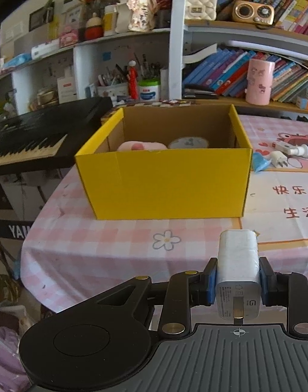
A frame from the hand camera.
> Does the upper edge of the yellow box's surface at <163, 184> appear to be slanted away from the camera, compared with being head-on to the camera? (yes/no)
no
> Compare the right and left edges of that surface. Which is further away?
the left edge
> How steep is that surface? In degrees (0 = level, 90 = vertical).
89 degrees
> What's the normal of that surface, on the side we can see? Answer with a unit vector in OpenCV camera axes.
[-0.14, 0.64, -0.76]
